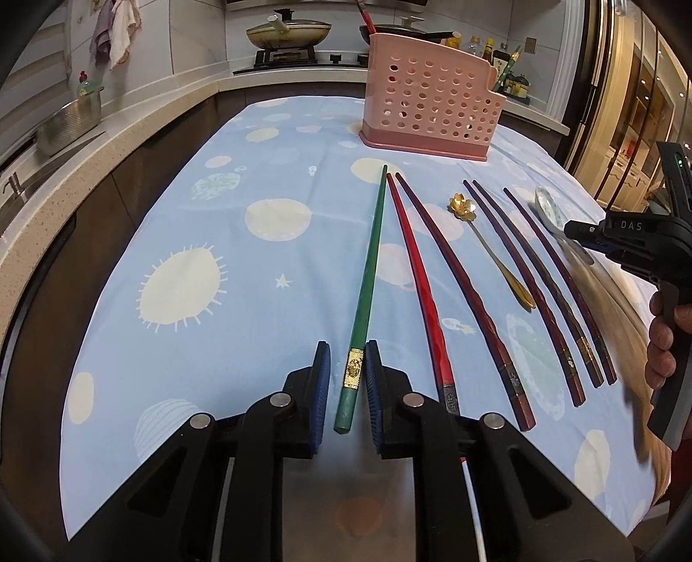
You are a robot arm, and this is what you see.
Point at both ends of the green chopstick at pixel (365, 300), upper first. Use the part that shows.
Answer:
(385, 165) and (341, 433)
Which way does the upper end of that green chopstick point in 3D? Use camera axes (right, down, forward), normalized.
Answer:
[0.18, -0.76, 0.63]
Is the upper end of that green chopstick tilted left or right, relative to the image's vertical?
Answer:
Right
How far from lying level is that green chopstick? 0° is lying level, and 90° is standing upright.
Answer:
0°
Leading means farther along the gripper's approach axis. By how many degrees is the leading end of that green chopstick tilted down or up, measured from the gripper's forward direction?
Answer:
Up by 35°
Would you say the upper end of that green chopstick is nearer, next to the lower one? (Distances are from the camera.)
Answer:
No
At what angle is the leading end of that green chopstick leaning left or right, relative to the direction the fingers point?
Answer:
Right by 12°
